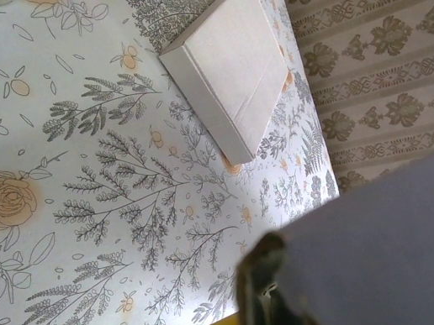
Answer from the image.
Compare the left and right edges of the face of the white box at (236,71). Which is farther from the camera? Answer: Right.
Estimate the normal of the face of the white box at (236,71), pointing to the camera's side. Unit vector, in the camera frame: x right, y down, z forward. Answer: x=0.80, y=-0.18, z=-0.57
